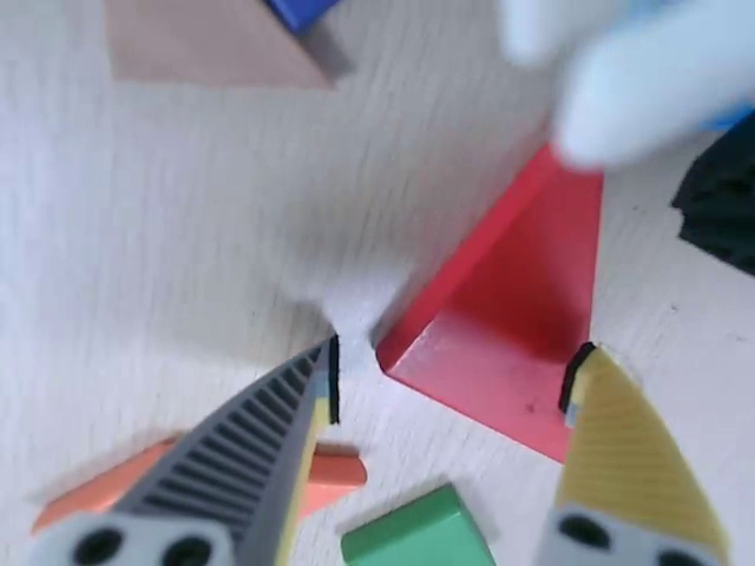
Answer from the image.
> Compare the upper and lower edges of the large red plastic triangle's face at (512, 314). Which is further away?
lower
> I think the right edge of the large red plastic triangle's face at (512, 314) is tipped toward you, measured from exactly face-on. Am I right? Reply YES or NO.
NO
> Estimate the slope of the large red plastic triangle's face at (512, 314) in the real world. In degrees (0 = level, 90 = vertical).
2°
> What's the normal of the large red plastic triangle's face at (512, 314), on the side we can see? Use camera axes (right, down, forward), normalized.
x=0.25, y=0.44, z=-0.86
